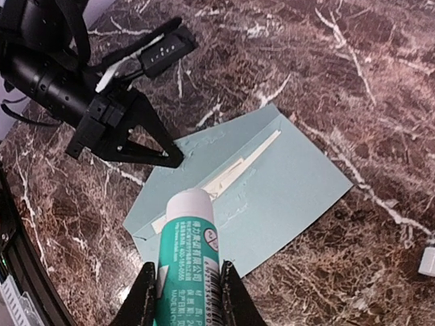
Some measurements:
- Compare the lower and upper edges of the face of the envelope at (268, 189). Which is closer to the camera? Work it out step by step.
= Normal (right, down, forward): (-0.30, -0.35, -0.89)
Result: the lower edge
